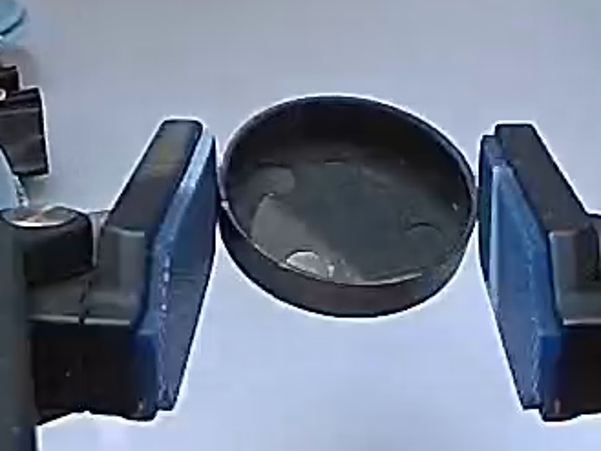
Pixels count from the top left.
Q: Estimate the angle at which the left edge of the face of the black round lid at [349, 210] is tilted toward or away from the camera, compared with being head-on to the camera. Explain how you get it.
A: Normal (right, down, forward): [0.12, -0.55, -0.83]
Result: 10° toward the camera
